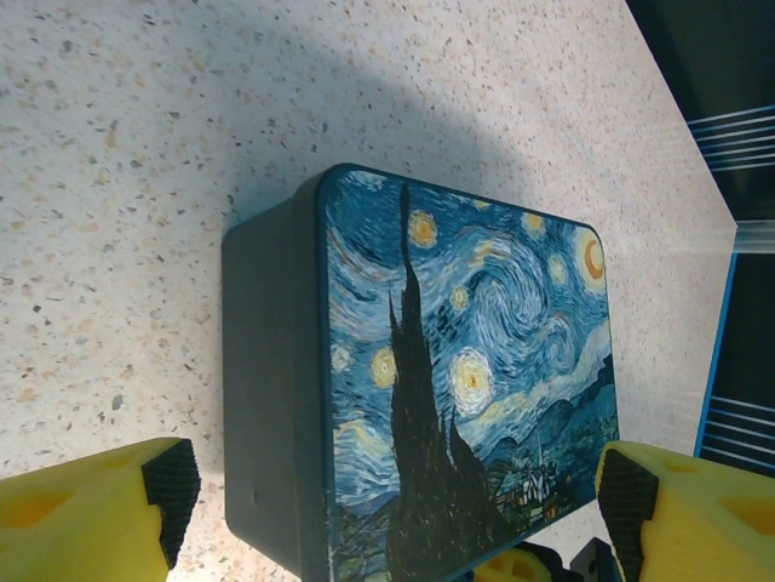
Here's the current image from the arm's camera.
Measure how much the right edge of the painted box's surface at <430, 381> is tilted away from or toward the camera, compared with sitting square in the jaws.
away from the camera by 42°
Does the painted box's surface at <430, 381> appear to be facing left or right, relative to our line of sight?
right
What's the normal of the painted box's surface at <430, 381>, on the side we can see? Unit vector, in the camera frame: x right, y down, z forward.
[0.66, -0.01, -0.76]
